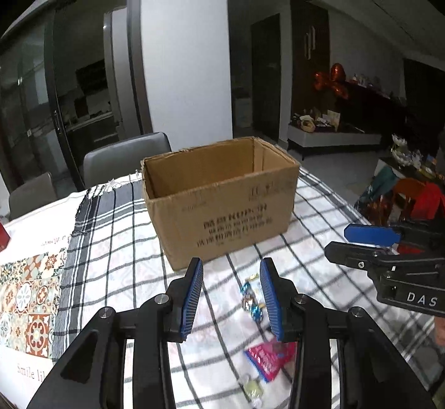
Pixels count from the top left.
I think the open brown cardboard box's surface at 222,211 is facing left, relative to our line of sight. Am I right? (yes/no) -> no
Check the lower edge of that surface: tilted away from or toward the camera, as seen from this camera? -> away from the camera
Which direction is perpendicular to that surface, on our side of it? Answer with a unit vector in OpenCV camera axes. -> [0.36, 0.57, -0.74]
